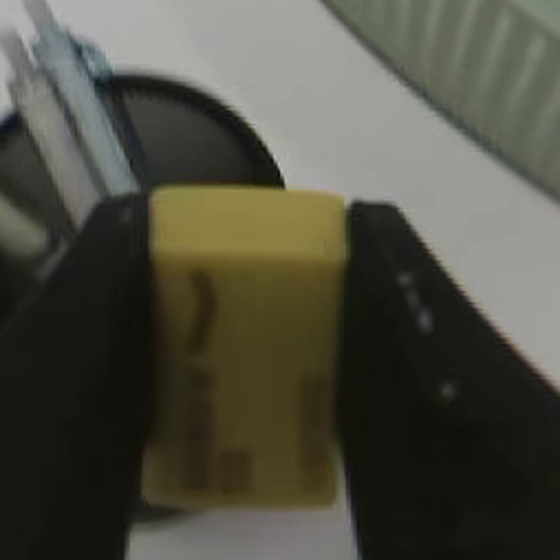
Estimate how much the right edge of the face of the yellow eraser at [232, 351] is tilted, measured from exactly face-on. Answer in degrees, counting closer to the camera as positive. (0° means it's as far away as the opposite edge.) -5
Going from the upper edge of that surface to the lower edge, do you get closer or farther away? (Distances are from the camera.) Farther away
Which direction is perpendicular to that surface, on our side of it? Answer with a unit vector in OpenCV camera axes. [0.11, 0.56, -0.82]
